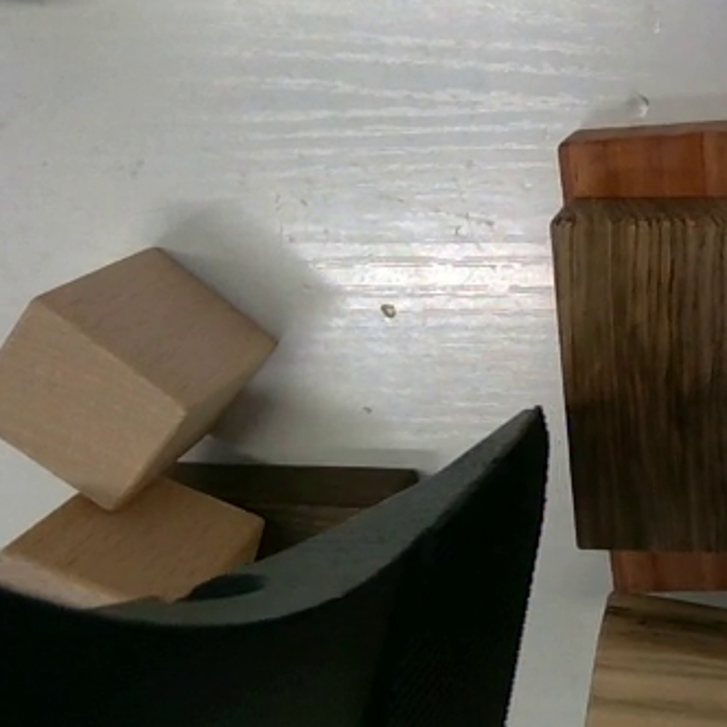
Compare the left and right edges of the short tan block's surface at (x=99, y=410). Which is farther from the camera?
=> Left.
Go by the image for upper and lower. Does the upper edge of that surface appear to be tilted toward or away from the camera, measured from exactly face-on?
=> Toward.
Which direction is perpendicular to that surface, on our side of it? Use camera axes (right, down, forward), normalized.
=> (-0.38, 0.38, -0.84)
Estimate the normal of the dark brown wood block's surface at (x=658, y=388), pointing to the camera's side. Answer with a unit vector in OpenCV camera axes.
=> (-0.40, 0.42, -0.81)
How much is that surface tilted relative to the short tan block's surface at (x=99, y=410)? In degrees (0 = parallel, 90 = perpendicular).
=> 3 degrees.
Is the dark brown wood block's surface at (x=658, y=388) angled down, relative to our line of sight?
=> Yep.
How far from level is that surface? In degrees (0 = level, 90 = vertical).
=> 2 degrees.
